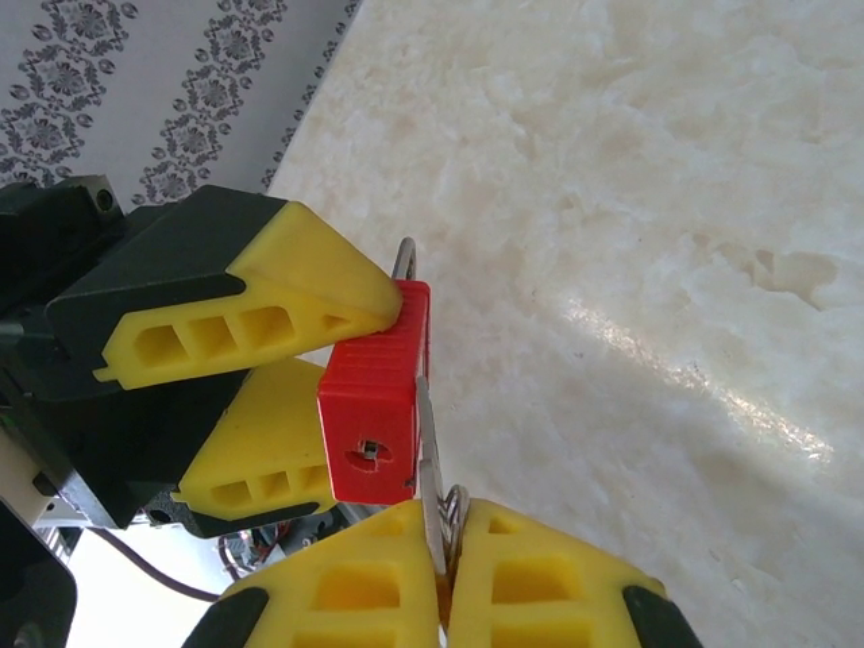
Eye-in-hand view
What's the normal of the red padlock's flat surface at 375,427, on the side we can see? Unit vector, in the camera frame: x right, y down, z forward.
(-0.06, 0.60, -0.80)
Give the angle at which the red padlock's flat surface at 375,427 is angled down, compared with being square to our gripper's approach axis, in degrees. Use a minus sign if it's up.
12
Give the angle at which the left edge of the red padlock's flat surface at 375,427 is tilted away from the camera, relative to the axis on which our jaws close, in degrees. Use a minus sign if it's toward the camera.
4
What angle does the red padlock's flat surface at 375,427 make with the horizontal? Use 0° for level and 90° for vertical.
58 deg
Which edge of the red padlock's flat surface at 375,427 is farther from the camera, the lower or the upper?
the lower edge
